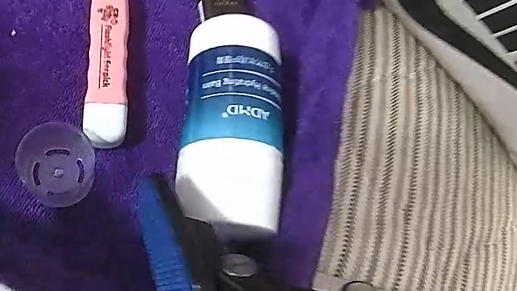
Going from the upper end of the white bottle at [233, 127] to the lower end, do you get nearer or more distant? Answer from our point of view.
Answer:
Nearer.
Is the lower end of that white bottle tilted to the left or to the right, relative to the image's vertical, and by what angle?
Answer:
Left by 1 degree.
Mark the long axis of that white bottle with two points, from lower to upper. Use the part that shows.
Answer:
[228, 241] and [231, 13]
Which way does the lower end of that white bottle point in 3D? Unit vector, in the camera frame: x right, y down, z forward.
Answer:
[0.01, 0.93, -0.37]
